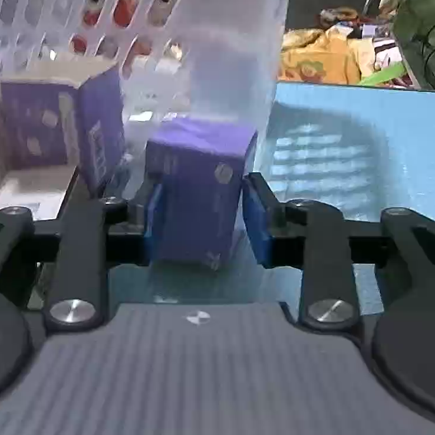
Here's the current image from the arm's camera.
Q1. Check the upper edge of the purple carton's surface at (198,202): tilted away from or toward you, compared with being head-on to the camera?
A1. Toward.

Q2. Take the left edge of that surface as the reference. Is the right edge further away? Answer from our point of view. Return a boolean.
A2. False

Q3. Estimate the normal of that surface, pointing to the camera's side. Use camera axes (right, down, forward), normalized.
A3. x=-0.21, y=0.47, z=-0.85

